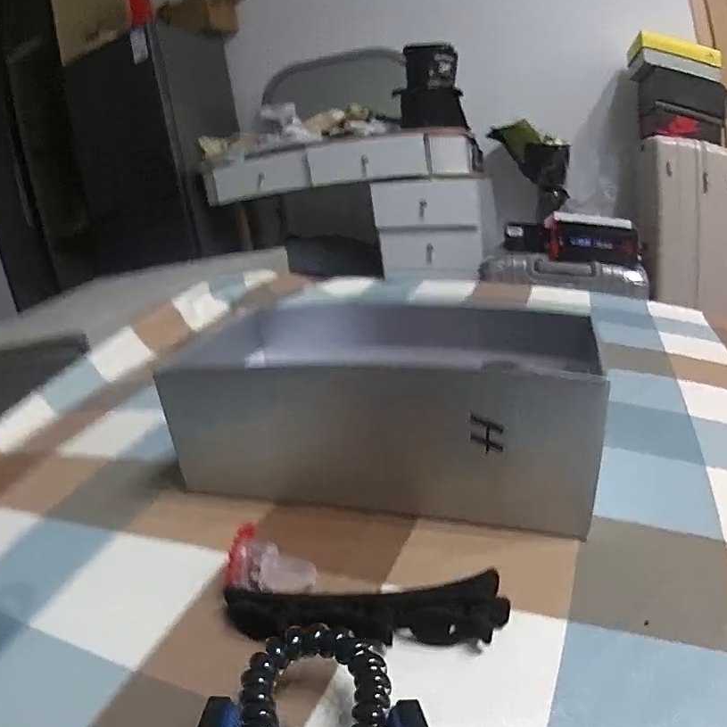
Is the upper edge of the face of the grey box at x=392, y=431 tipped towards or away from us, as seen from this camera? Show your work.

Normal (right, down, forward): x=-0.31, y=0.33, z=-0.89
Result: Towards us.

